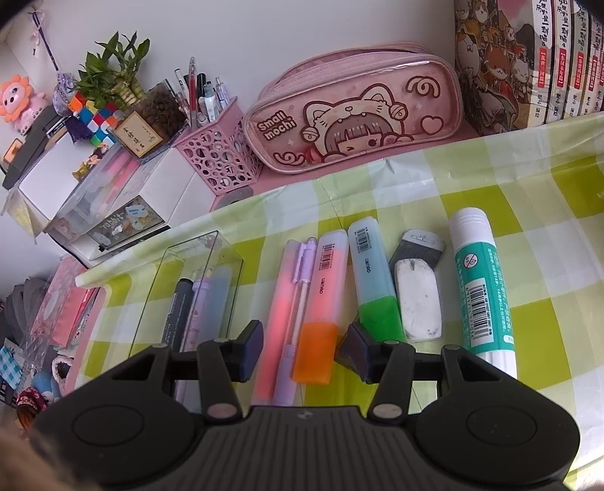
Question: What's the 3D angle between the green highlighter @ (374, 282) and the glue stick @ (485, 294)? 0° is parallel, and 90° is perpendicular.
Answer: 10 deg

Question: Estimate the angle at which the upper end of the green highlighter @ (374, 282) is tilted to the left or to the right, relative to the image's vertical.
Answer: 10 deg left

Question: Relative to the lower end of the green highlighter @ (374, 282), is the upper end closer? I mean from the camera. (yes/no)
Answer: No

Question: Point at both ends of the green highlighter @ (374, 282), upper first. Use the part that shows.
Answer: (361, 218) and (384, 346)

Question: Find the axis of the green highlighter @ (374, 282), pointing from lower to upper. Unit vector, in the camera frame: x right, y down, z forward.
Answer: [0.02, -0.71, 0.71]

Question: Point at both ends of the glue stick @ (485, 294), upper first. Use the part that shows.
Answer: (462, 208) and (496, 382)

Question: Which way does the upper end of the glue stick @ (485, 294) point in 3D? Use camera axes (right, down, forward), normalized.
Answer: [0.15, -0.77, 0.62]

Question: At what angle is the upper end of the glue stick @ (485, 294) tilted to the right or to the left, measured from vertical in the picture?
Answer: 11 deg left

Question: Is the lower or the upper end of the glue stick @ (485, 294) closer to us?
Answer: Lower

